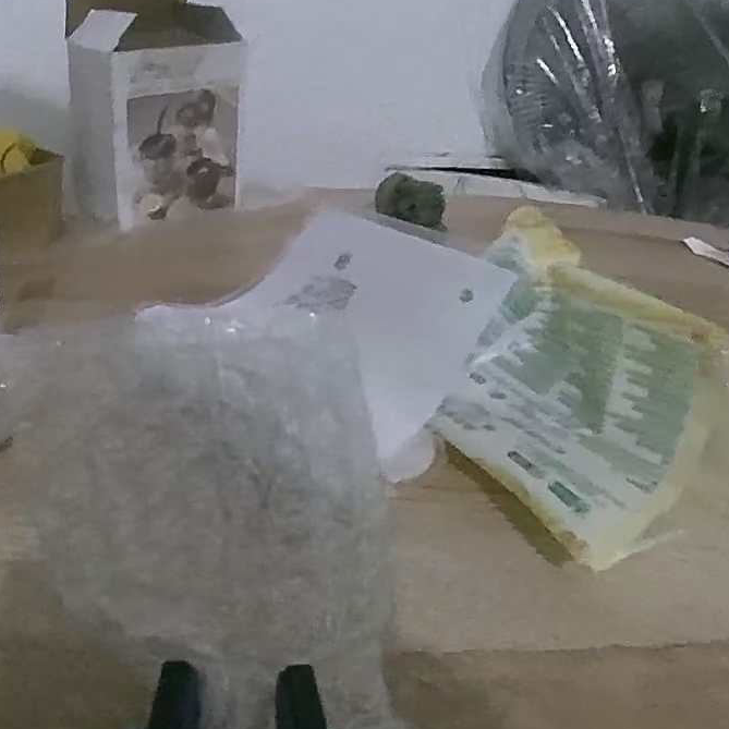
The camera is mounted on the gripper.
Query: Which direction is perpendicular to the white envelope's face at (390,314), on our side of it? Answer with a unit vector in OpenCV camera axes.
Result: x=-0.49, y=-0.47, z=-0.74
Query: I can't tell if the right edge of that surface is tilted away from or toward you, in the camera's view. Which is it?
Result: toward me
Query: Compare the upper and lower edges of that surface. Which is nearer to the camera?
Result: the lower edge
